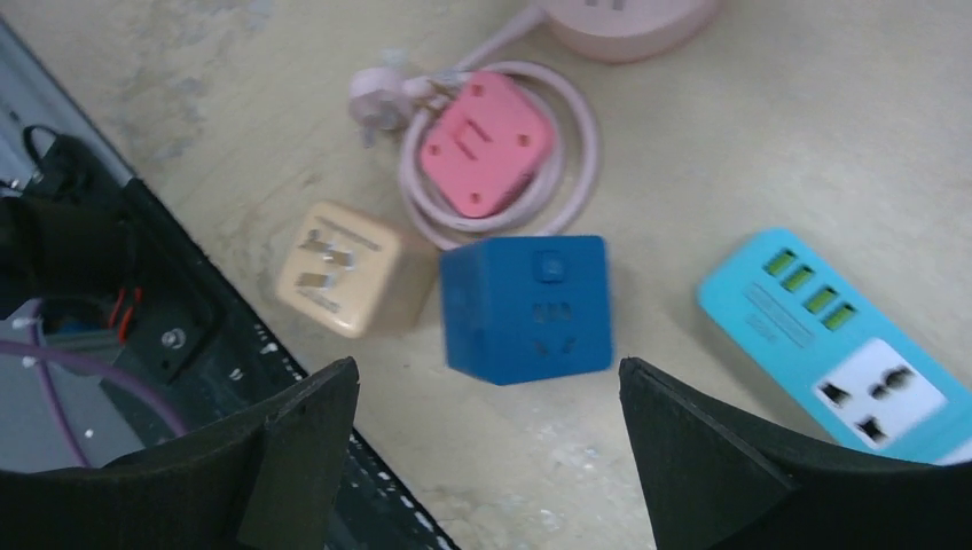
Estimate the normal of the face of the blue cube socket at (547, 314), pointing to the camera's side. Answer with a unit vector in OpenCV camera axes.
x=0.34, y=-0.08, z=-0.94
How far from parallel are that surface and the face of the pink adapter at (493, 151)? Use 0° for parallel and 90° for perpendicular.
53 degrees
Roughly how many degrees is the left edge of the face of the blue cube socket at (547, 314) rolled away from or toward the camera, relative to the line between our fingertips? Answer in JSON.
{"direction": "toward", "degrees": 21}
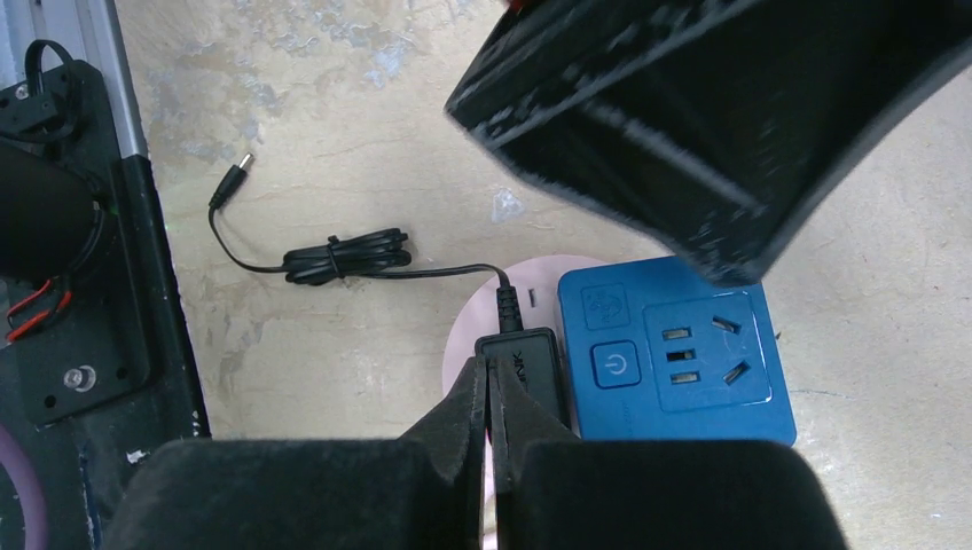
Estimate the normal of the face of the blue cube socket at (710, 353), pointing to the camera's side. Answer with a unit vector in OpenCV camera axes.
x=-0.12, y=-0.20, z=-0.97
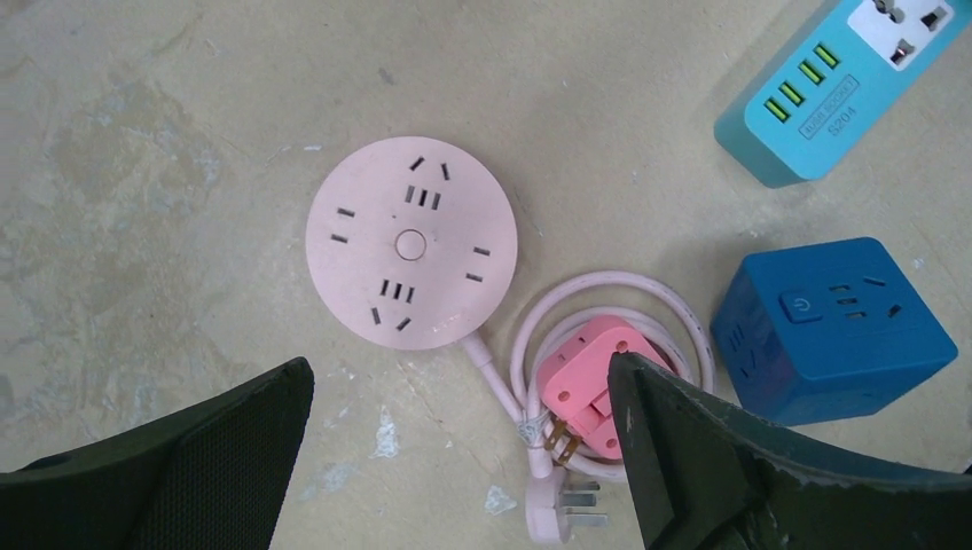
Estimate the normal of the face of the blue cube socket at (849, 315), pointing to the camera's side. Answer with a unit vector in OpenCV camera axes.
x=-0.14, y=-0.56, z=-0.81
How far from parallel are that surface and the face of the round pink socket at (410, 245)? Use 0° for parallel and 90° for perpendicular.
39 degrees
